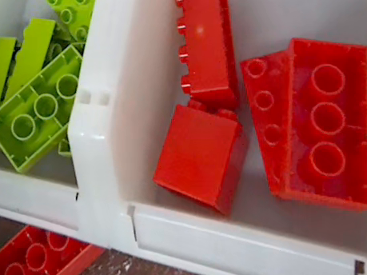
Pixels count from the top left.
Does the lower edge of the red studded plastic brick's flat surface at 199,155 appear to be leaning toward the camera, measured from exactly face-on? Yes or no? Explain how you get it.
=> Normal (right, down, forward): [-0.24, -0.25, -0.94]
Result: yes
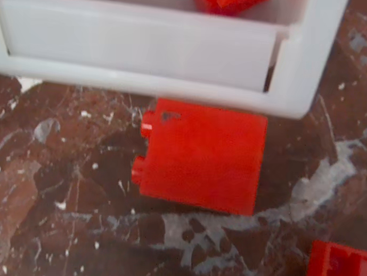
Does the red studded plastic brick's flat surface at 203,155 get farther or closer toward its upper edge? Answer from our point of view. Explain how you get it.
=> Normal (right, down, forward): [-0.06, -0.20, -0.98]
Result: farther
